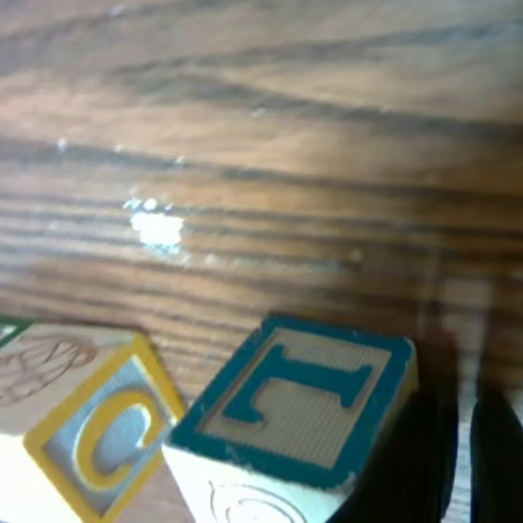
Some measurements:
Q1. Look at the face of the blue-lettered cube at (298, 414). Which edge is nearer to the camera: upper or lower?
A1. Lower

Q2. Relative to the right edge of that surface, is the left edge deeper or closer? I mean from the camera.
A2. Deeper

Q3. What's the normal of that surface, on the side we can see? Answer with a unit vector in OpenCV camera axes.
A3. (-0.25, -0.75, -0.61)

